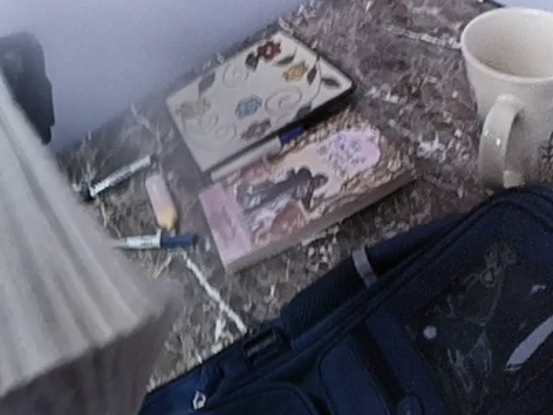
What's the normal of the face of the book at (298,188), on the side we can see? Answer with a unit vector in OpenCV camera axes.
[-0.34, -0.71, -0.61]

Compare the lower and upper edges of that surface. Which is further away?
the upper edge

